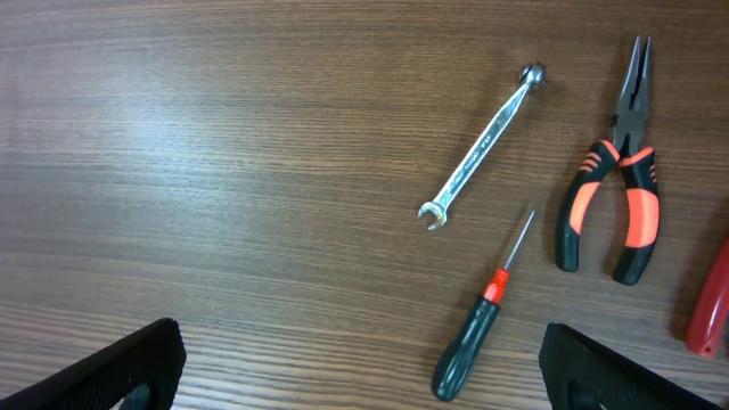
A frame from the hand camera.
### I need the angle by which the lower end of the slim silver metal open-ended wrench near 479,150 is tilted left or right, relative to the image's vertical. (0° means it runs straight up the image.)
Left by 36°.

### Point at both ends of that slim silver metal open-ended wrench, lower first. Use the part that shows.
424,225 and 542,64

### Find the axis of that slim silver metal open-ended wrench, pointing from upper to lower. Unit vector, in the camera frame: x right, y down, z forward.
x=-0.54, y=0.80, z=0.26

